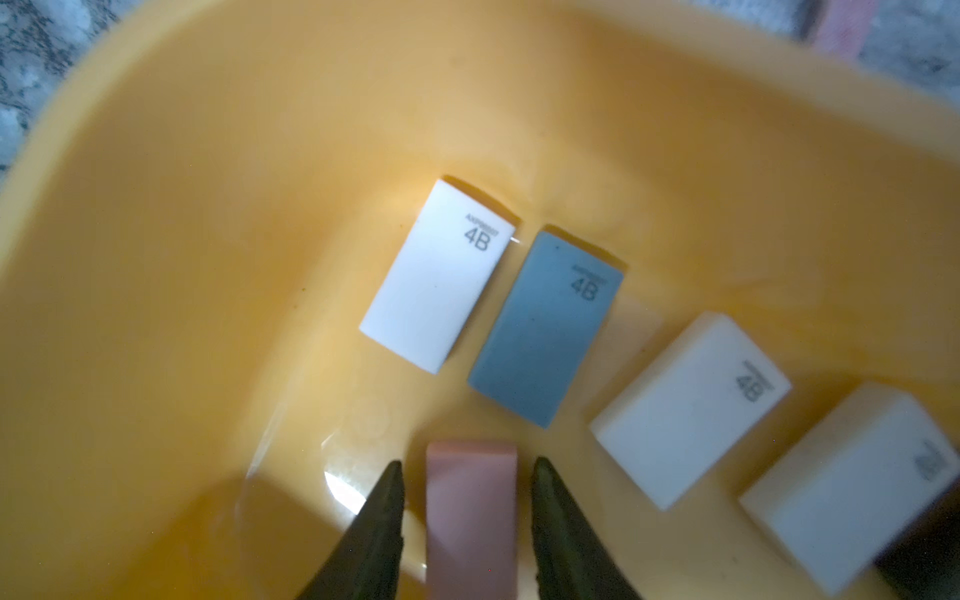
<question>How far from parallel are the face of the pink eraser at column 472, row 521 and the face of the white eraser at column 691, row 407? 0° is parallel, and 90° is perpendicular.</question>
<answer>3 degrees</answer>
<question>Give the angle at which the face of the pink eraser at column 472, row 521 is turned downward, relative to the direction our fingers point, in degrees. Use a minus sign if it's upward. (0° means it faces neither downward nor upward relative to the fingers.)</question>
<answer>-28</answer>
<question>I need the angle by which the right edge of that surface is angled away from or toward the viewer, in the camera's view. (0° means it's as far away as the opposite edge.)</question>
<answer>2 degrees toward</answer>
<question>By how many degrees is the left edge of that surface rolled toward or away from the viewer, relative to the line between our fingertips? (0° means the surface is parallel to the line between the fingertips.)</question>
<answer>2 degrees away</answer>
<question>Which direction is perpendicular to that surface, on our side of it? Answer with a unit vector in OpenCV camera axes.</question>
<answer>(-0.01, 0.00, -1.00)</answer>
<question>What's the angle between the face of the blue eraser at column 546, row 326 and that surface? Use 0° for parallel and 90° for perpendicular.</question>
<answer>2 degrees</answer>
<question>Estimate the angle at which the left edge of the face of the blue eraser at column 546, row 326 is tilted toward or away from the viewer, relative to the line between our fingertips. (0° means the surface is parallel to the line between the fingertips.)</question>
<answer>4 degrees away</answer>
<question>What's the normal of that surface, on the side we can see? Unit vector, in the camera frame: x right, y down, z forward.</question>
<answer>(-0.04, 0.03, -1.00)</answer>
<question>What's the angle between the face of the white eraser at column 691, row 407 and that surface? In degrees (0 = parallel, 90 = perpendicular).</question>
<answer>3 degrees</answer>
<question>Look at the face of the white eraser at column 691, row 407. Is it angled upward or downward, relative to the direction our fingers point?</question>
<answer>up</answer>
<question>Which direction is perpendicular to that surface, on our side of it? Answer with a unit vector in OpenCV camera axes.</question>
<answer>(-0.06, -0.01, -1.00)</answer>
